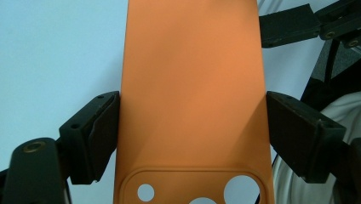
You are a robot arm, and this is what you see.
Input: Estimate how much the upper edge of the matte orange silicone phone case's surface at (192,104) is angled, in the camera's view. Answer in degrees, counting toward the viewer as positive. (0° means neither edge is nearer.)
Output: -8
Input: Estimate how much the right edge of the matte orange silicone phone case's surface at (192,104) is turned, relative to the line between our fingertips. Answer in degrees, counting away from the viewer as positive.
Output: 0
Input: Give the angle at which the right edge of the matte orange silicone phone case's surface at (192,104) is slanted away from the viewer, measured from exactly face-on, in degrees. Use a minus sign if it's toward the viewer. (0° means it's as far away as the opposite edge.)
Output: 4
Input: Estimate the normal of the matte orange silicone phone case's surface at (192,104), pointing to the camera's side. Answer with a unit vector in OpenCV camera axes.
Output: x=0.00, y=-0.15, z=-0.99
